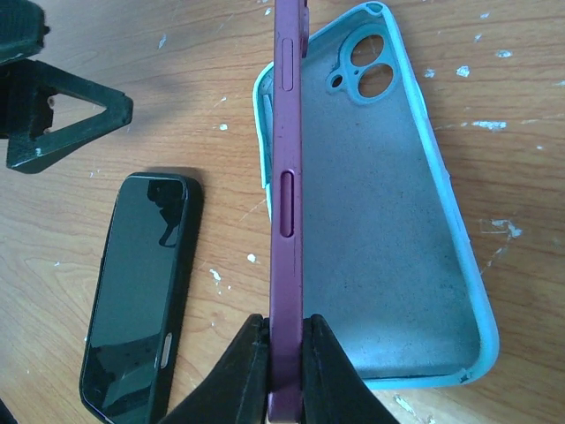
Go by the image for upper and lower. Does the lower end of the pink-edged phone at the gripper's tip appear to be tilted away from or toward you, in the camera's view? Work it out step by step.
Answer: Ends: lower x=286, y=422; upper x=286, y=0
Axis, upper to lower (right, down, forward): [0.00, 0.96, -0.27]
Result: Toward.
